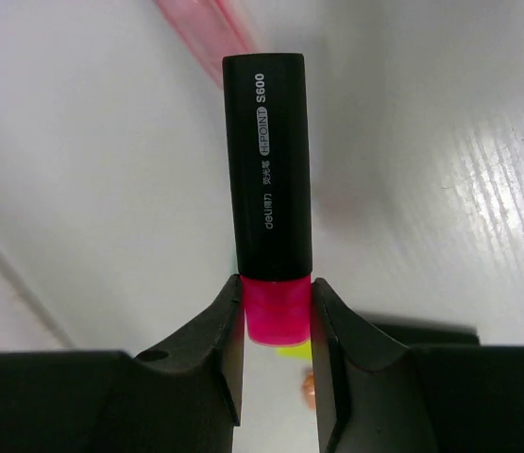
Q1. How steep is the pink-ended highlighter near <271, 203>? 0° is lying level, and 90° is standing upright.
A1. 3 degrees.

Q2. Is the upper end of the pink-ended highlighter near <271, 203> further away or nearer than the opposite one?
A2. Nearer.

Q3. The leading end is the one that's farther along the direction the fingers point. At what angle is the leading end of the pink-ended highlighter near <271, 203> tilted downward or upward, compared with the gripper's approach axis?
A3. 64 degrees up.

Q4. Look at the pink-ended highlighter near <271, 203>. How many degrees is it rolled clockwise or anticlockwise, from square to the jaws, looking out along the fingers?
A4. 3 degrees anticlockwise.

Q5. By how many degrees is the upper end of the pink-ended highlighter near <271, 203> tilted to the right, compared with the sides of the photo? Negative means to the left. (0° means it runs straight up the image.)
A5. -4

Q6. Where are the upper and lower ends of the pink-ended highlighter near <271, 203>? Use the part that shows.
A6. <261, 53> and <282, 346>

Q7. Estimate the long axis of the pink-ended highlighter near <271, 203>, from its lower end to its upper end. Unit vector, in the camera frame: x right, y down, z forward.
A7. [-0.08, -0.92, -0.38]

